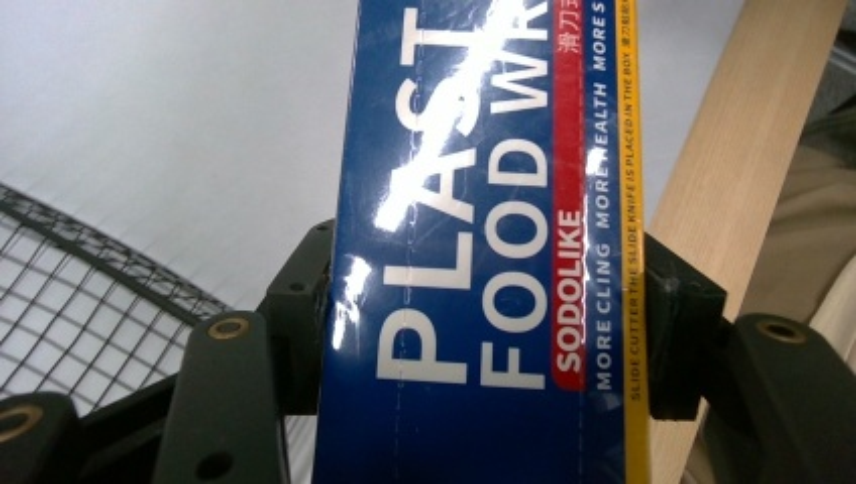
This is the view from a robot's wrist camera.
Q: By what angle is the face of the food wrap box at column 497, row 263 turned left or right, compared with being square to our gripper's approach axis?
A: left by 3°
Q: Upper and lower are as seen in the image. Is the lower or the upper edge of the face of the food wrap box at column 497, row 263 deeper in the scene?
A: upper
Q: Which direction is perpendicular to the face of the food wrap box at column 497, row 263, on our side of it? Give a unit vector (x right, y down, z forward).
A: (-0.05, -0.21, -0.98)
